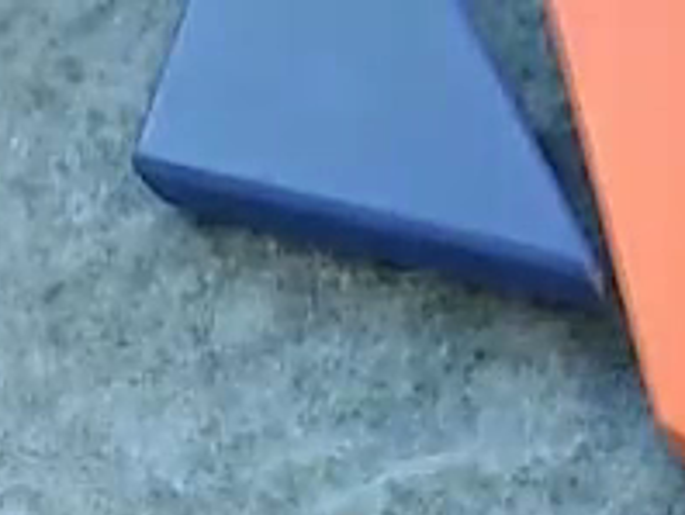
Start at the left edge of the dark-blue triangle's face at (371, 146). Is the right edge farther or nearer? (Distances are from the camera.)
nearer
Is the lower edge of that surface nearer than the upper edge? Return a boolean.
true
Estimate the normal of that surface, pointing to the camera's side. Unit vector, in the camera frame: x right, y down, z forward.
[-0.33, -0.37, -0.87]
